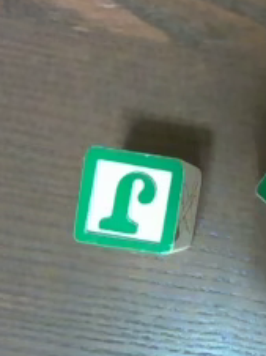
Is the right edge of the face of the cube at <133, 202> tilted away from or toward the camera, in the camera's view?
Toward
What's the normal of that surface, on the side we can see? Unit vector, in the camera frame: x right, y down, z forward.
(-0.29, -0.08, -0.95)
